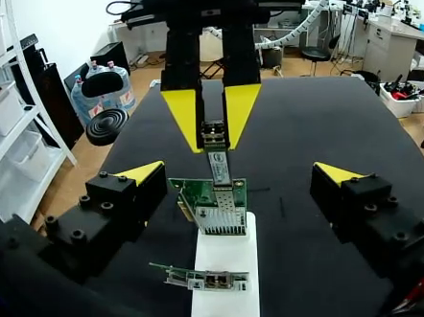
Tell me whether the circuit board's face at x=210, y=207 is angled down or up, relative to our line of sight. down
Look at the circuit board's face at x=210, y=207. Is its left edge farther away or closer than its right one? farther away
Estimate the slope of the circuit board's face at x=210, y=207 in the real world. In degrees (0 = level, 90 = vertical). 87 deg
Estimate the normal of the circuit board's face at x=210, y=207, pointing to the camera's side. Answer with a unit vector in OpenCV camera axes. x=-0.12, y=0.74, z=-0.66
